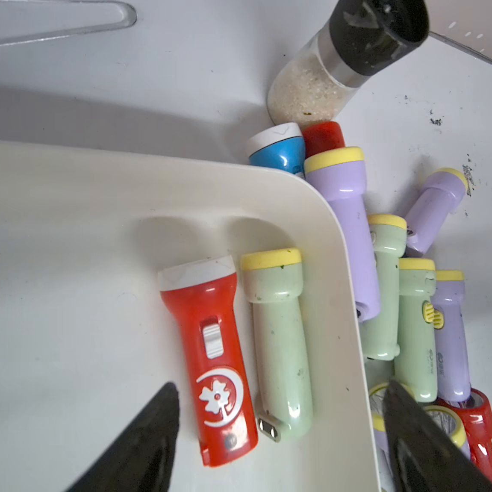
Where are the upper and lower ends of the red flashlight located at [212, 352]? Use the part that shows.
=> [195, 261] and [233, 460]
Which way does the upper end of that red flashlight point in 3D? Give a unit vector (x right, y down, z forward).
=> (-0.19, -0.98, -0.08)
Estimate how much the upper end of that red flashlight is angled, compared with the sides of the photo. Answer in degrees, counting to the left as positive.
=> 11
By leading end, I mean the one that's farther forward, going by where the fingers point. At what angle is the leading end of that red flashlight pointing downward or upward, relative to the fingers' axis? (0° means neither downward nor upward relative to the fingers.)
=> 66 degrees upward
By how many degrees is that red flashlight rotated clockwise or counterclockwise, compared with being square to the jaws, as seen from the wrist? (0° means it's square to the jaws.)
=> 11 degrees counterclockwise
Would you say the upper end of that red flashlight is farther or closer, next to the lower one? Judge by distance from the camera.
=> closer
